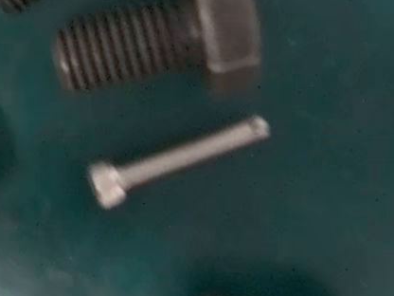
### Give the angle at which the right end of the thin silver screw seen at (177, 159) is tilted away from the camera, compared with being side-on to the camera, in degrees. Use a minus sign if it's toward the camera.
15

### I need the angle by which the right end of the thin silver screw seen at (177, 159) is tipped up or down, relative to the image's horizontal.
Up by 21 degrees

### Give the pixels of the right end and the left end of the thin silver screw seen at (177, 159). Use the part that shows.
(267, 124) and (92, 191)

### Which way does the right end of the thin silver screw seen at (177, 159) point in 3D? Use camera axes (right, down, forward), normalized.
[0.90, -0.34, 0.28]

